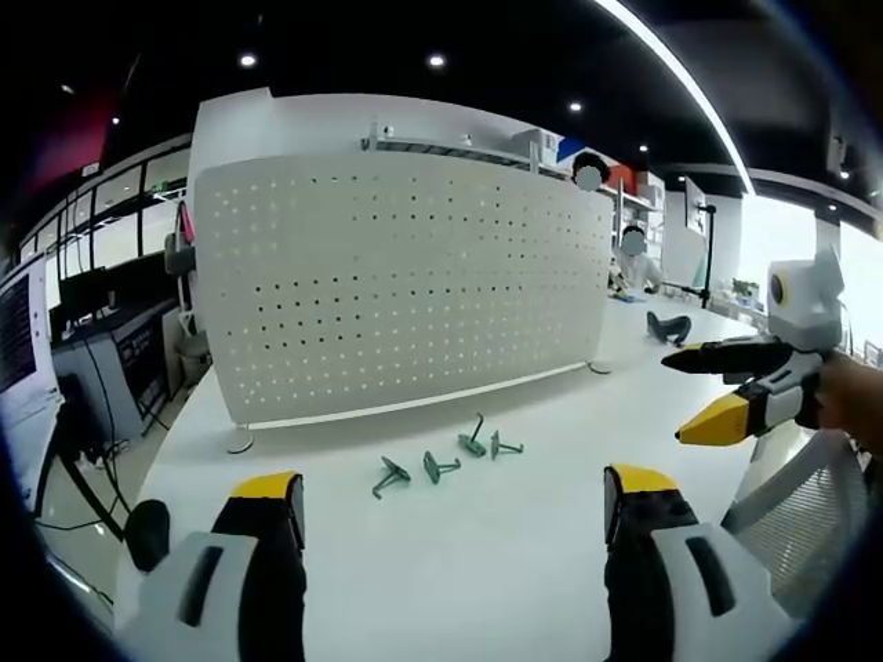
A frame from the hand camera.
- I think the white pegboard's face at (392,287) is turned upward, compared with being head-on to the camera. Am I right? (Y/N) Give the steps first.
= Normal (right, down, forward): [0.38, 0.30, -0.88]
Result: N
